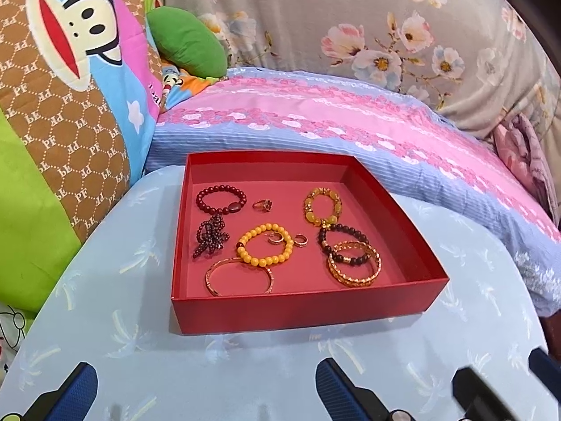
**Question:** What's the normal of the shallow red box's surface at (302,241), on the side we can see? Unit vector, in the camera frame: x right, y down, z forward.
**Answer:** [0.11, -0.81, -0.57]

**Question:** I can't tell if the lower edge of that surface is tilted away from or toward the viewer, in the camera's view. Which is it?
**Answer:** Toward the viewer.

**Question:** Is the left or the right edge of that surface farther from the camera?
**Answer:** The right edge.

